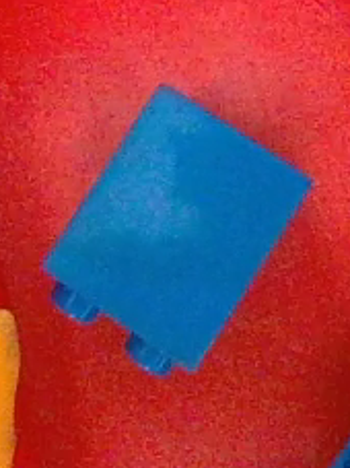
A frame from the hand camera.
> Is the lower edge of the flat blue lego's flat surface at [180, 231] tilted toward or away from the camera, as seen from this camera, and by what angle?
Away from the camera by 3 degrees
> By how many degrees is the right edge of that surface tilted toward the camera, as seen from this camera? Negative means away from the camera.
3
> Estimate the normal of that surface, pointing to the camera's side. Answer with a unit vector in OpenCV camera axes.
x=-0.06, y=0.05, z=-1.00
